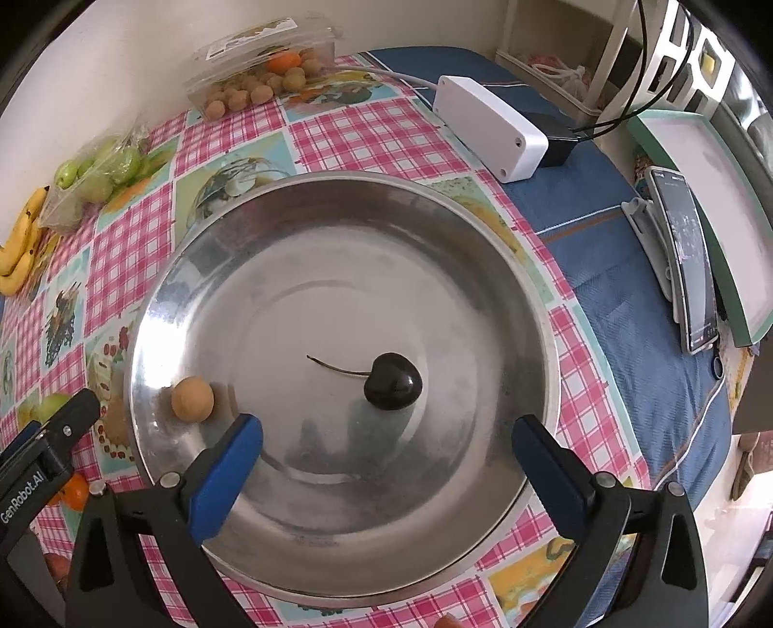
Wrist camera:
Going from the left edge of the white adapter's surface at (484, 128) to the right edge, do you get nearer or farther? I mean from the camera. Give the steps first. Normal (right, down, forward): x=-0.90, y=0.36, z=-0.26
Result: nearer
